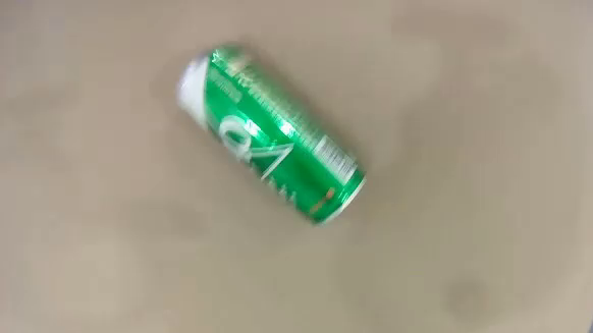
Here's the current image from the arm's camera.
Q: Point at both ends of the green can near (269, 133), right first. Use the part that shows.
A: (345, 206) and (191, 62)
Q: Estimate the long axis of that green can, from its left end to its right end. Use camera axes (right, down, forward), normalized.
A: (0.72, 0.69, 0.08)
